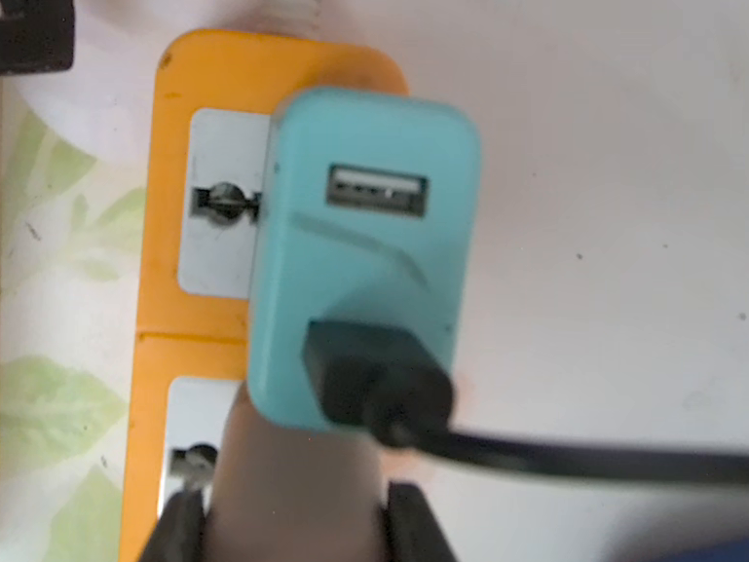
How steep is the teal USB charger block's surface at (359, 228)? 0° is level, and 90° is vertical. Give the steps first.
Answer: Normal (right, down, forward): x=0.11, y=0.16, z=-0.98
Up: x=0.15, y=0.30, z=-0.94
Result: 9 deg
